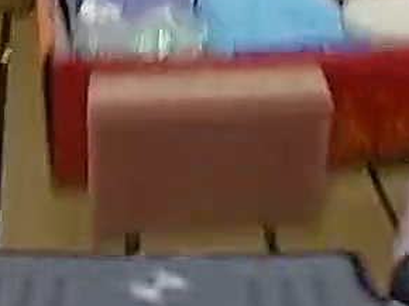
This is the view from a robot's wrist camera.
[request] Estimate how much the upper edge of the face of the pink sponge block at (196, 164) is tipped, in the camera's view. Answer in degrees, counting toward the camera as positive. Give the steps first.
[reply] Normal (right, down, forward): (0.21, 0.49, -0.85)
Result: 31
